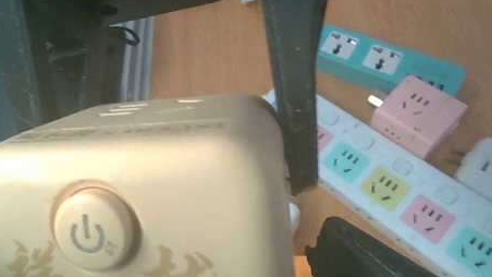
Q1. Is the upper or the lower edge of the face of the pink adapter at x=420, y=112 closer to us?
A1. lower

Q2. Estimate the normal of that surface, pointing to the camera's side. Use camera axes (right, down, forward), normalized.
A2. x=-0.06, y=-0.44, z=-0.89

